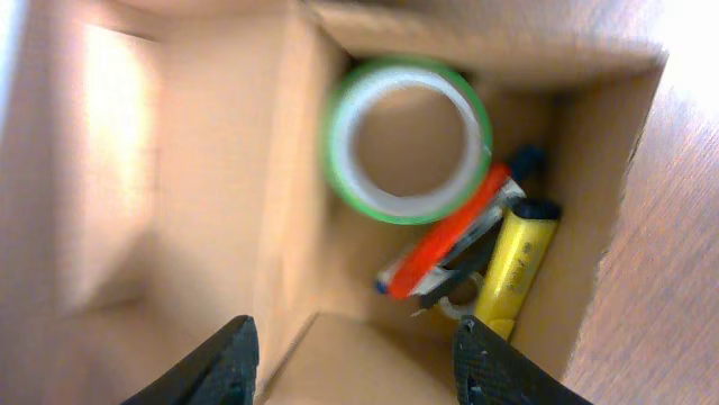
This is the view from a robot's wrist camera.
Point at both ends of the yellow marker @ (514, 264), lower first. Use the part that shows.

(487, 330) and (541, 198)

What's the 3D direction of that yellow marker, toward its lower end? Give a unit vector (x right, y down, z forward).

[-0.23, 0.93, 0.29]

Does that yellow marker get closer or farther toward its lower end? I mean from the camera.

farther

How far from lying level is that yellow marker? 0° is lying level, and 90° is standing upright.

5°

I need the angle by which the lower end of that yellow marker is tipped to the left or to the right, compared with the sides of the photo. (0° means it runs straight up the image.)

left by 22°

